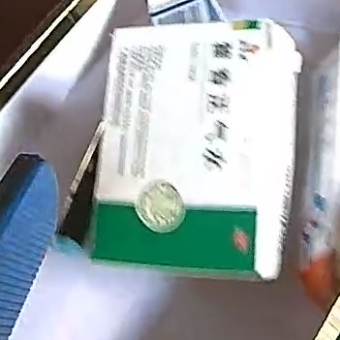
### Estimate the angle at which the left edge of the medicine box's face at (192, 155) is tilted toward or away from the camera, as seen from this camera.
Away by 22 deg

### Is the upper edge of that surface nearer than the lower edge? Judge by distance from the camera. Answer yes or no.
No

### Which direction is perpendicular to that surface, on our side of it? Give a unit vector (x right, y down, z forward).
x=-0.40, y=-0.17, z=-0.90

